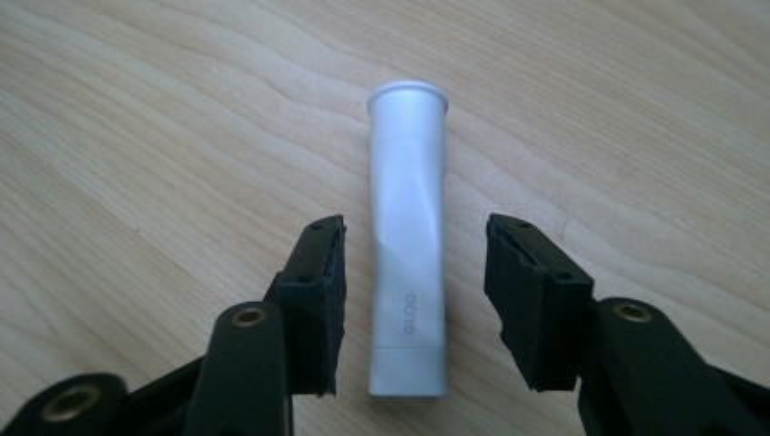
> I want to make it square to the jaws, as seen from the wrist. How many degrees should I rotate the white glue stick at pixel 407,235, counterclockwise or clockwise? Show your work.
Ends: upper 404,80; lower 409,395
Axis, lower to upper (right, down, forward): [0.00, -0.96, 0.28]
Fingers: [-0.01, -0.31, 0.95]
Result: 0 degrees
